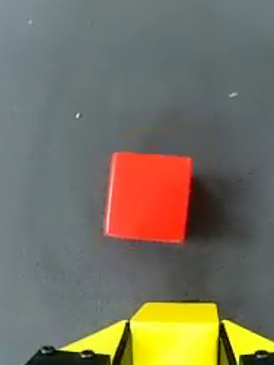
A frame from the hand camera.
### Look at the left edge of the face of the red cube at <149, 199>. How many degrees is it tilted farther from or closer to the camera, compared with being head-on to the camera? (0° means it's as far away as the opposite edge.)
7° farther from the camera

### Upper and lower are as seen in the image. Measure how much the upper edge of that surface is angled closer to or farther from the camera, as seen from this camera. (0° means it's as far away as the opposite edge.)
3° farther from the camera

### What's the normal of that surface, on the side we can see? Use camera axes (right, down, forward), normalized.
[-0.15, -0.12, -0.98]

